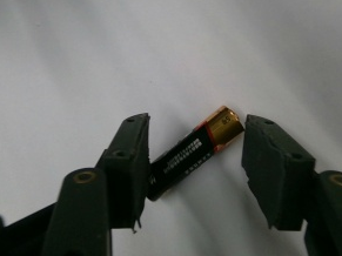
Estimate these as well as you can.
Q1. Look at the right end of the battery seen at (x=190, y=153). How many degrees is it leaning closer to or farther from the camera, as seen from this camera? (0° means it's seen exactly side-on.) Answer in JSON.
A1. {"direction": "closer", "degrees": 1}

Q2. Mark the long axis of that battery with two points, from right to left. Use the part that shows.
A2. (x=235, y=114) and (x=144, y=193)

